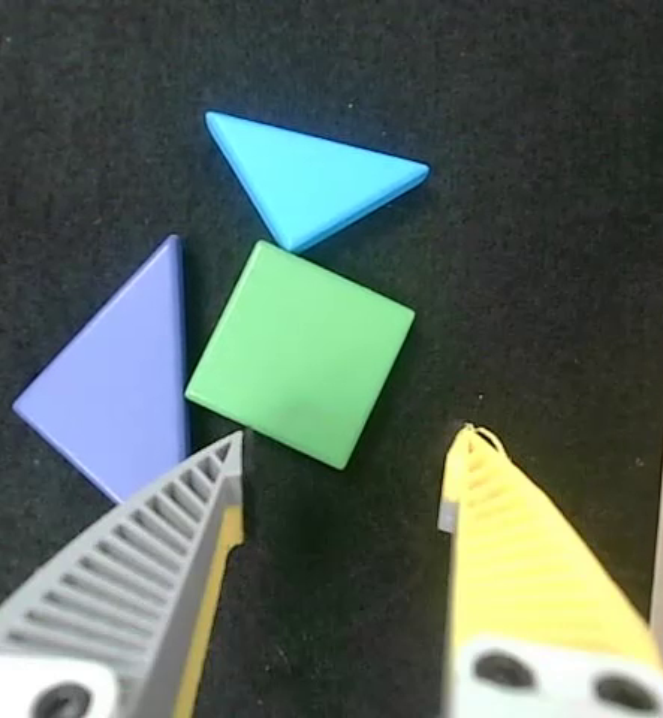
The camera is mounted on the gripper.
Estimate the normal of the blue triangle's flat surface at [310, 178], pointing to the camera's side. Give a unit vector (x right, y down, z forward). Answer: x=0.05, y=-0.06, z=-1.00
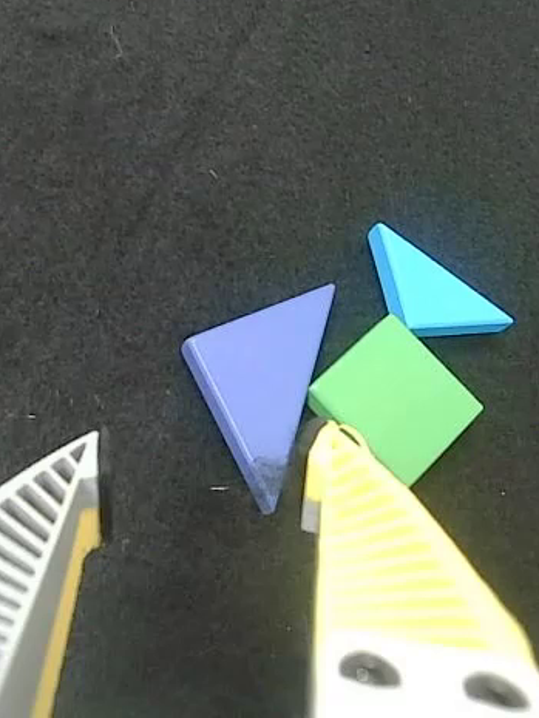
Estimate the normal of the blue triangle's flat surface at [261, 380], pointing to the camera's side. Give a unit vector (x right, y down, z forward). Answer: x=0.33, y=-0.30, z=-0.90
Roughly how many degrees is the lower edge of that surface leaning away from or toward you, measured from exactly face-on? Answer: toward me by 17°
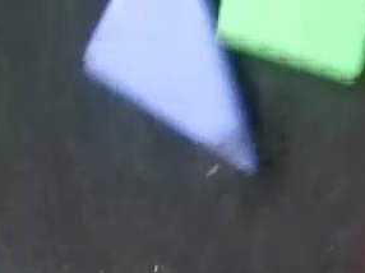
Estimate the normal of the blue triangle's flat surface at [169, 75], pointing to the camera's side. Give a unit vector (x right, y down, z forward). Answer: x=-0.33, y=0.05, z=-0.94
